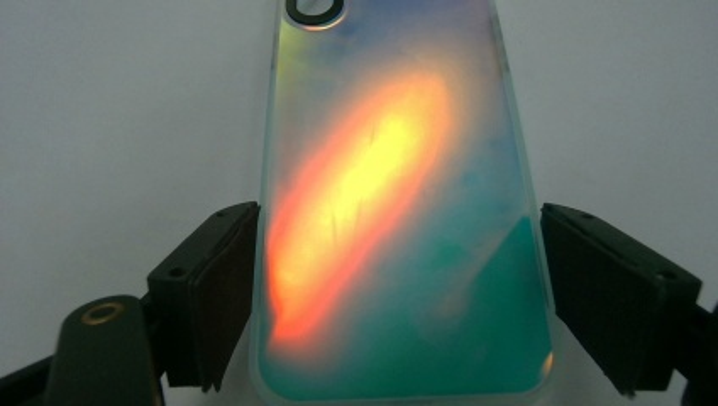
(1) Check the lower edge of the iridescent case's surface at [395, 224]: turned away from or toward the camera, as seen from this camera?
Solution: Toward
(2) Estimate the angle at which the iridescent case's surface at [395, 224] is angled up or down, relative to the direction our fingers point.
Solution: 36° up
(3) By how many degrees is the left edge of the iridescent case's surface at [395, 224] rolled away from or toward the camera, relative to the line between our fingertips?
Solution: 0°
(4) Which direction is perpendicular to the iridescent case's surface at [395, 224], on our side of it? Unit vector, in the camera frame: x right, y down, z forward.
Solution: (-0.01, -0.32, -0.95)
